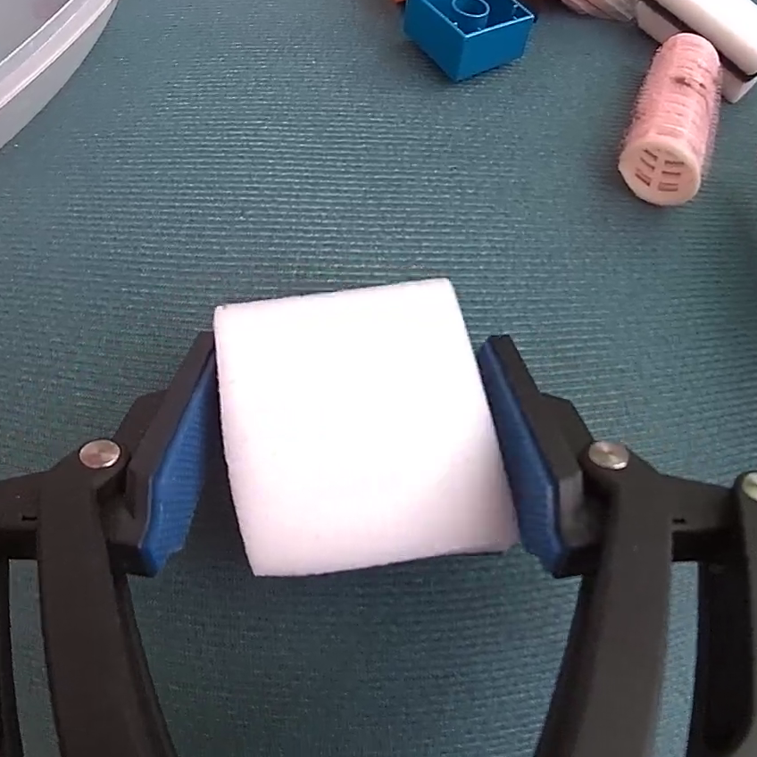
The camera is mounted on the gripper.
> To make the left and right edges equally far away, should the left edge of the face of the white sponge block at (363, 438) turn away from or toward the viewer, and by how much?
turn it away from the viewer by 2 deg
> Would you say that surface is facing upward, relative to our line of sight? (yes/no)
yes
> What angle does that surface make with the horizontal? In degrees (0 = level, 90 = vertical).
0 deg
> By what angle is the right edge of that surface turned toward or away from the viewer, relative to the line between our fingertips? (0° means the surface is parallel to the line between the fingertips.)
0 deg
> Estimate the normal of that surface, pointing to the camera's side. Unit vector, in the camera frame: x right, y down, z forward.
(0.06, -0.31, -0.95)
